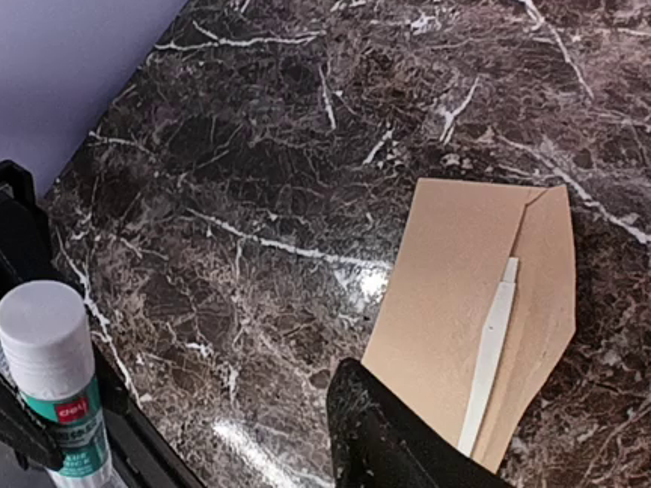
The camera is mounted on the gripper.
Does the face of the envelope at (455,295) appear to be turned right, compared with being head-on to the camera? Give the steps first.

Normal (right, down, forward): (-0.39, -0.38, -0.84)
Result: Nope

